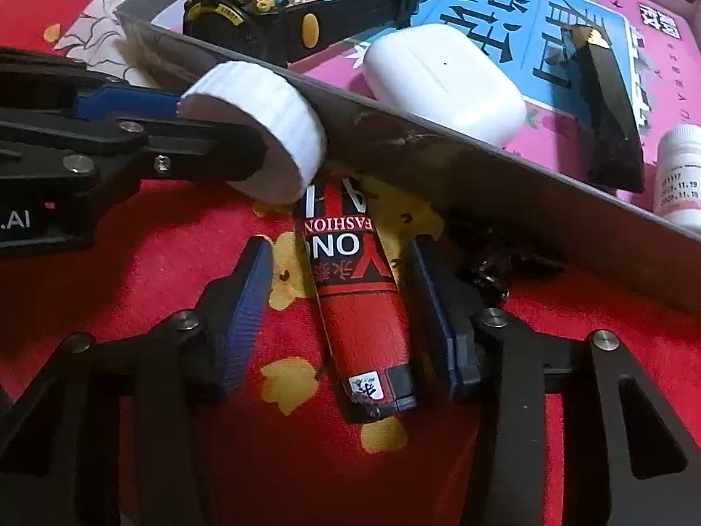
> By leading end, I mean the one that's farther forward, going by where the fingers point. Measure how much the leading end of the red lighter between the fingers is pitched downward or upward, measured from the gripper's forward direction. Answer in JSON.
{"direction": "up", "degrees": 32}
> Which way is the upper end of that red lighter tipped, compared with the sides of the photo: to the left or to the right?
left
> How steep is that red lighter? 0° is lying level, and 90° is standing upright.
5 deg
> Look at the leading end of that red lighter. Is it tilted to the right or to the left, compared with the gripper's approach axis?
left
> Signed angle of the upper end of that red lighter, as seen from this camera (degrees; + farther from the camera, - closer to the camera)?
21
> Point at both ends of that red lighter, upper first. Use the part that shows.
325,181 and 389,417
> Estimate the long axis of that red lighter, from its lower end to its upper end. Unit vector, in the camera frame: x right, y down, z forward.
(-0.23, -0.88, 0.41)
